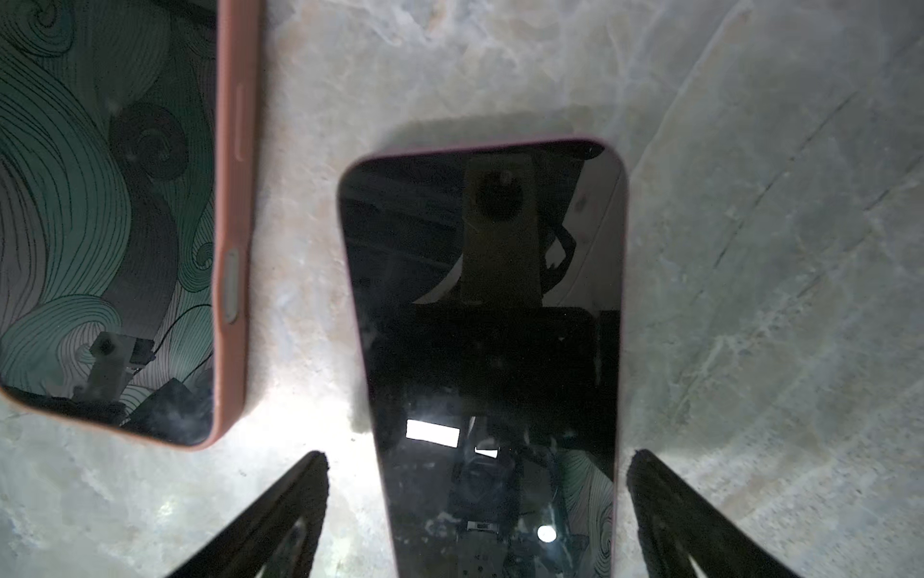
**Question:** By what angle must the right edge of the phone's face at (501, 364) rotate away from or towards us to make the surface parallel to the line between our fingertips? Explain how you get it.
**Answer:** Normal (right, down, forward): x=-0.11, y=0.26, z=-0.96
Line between the fingertips: x=1.00, y=0.00, z=-0.03
Result: Turn it 5° away from us

